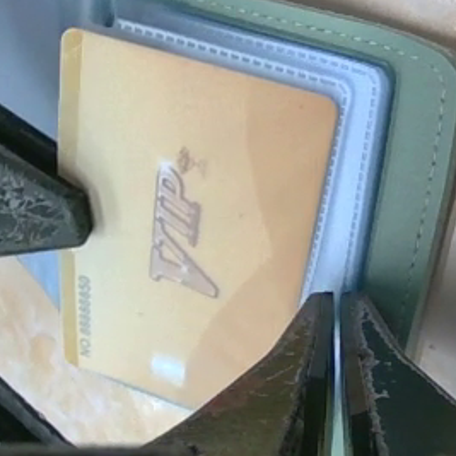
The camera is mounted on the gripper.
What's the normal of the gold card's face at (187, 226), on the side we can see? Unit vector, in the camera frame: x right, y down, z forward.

[-0.38, 0.42, -0.83]

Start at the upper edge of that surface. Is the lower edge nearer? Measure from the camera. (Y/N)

N

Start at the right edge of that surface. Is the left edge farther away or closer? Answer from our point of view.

farther away

